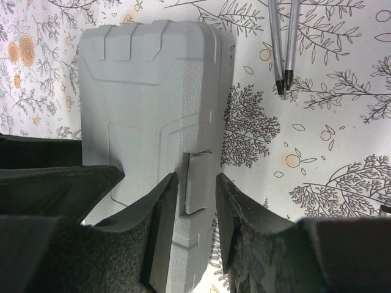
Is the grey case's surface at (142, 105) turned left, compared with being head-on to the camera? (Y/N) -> Y
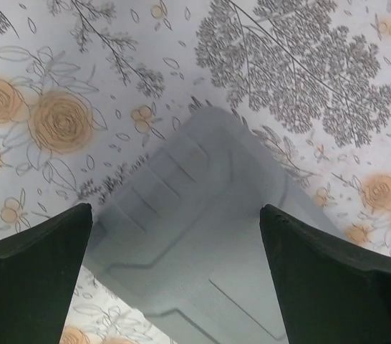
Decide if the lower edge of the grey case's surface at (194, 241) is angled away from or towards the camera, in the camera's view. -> away
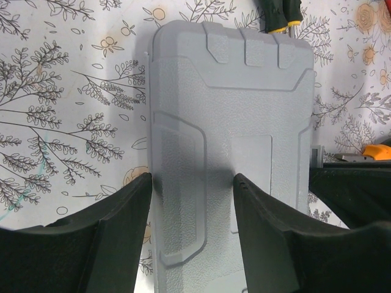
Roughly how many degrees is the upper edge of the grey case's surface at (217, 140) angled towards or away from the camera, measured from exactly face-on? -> towards by 5°
